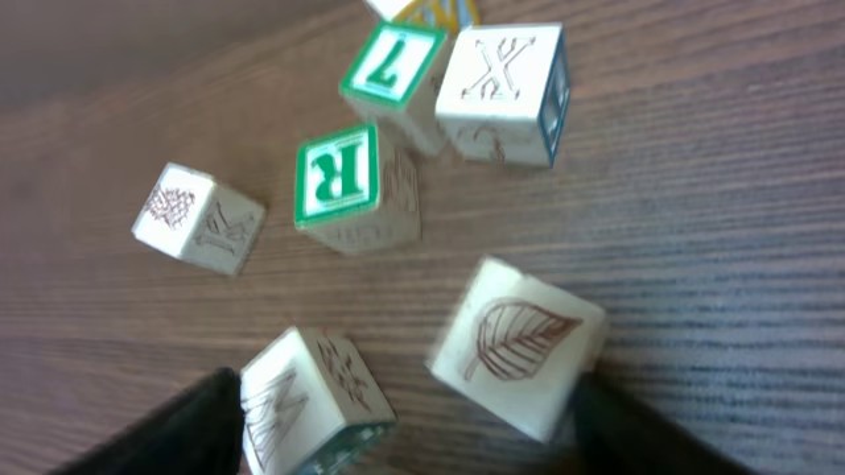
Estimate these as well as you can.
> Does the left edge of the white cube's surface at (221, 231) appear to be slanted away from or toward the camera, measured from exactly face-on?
toward the camera
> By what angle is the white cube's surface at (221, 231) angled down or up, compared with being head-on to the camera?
17 deg down
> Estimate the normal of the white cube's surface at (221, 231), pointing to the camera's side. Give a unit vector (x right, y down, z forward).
(0.87, 0.24, -0.44)
